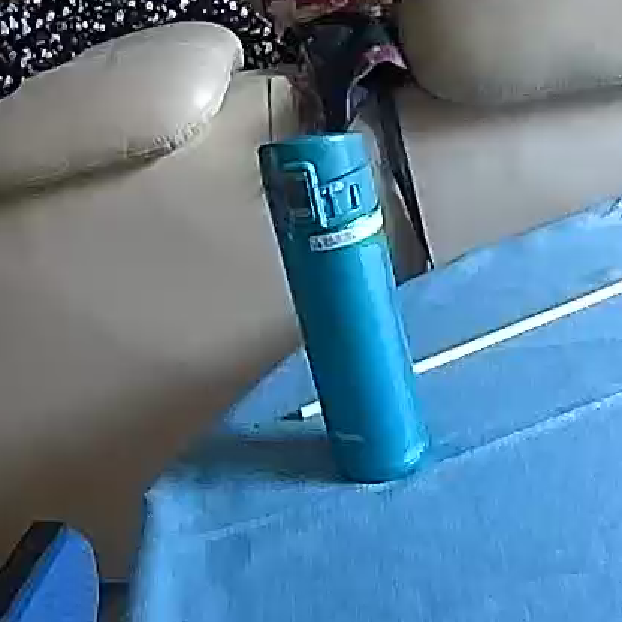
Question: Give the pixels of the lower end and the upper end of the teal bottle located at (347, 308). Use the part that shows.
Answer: (390, 481) and (306, 133)

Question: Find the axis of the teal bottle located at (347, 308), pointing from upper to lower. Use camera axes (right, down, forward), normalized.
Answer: x=0.23, y=0.87, z=0.43

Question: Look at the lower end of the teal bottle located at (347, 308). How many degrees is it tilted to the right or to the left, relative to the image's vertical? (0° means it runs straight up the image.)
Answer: To the right by 14 degrees.

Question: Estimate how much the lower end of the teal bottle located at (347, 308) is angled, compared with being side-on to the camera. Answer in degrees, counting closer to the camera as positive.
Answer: -27

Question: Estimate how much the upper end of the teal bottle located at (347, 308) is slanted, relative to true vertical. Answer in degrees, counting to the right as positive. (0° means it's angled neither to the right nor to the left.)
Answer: -1

